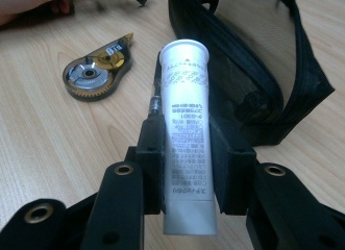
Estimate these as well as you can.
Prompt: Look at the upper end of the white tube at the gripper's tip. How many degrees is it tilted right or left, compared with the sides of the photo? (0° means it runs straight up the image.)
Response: 1° left

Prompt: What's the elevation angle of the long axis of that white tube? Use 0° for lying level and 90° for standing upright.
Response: 15°

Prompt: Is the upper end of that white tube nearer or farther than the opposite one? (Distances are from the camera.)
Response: farther

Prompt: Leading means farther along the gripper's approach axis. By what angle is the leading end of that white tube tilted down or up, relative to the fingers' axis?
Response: 51° up

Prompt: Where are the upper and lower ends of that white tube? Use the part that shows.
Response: (185, 39) and (187, 235)

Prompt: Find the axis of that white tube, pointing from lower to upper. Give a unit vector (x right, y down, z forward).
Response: (0.01, -0.93, 0.36)

